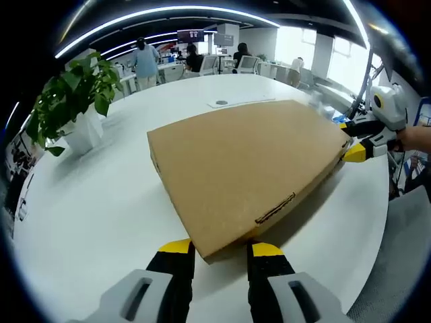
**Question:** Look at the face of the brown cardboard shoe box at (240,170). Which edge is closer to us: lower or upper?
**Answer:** Lower.

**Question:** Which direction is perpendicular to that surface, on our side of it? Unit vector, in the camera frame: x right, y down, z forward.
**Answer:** x=-0.02, y=-0.69, z=-0.72

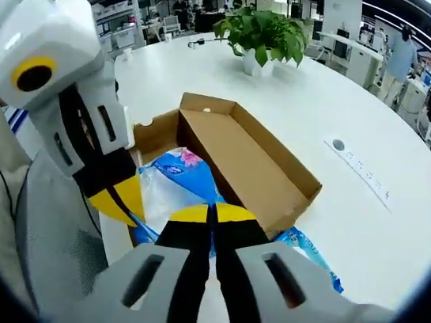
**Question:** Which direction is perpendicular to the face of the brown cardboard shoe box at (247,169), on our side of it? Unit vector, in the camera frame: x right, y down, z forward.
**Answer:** x=0.40, y=-0.71, z=-0.58

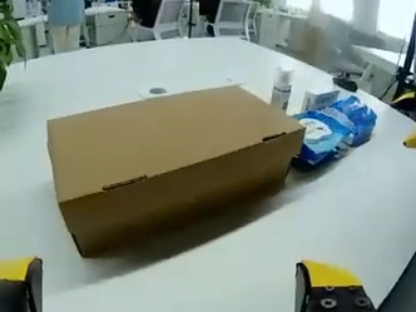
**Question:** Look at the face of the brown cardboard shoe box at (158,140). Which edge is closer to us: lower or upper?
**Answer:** Lower.

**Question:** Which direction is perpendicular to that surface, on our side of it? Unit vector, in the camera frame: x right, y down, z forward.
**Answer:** x=0.09, y=-0.80, z=-0.59

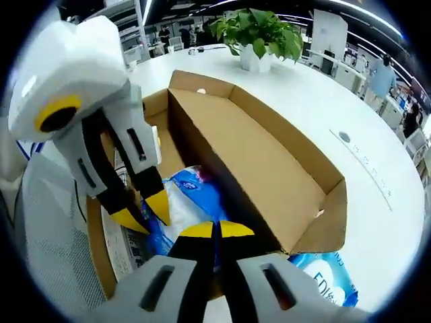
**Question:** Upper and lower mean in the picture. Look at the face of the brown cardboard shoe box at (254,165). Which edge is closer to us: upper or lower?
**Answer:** Lower.

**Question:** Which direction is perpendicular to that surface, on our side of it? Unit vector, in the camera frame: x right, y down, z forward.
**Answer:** x=0.37, y=-0.72, z=-0.59

